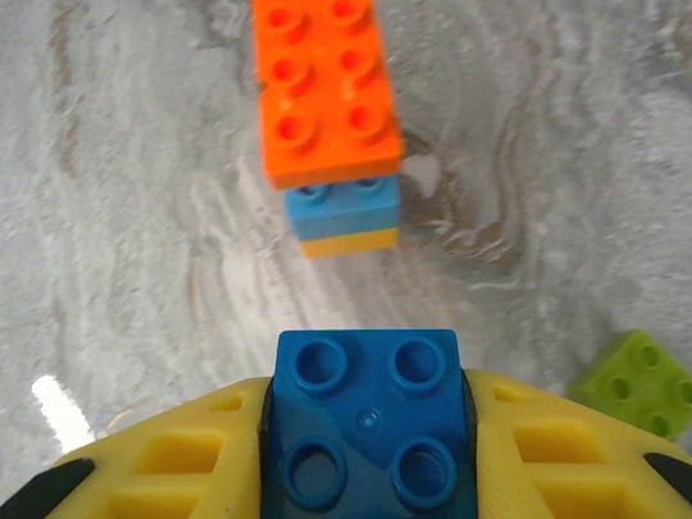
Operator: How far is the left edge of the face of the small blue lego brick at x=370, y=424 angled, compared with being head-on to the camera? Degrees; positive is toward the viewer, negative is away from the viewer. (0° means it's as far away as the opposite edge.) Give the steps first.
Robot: Normal (right, down, forward): x=-0.07, y=-0.52, z=-0.85
Result: -1
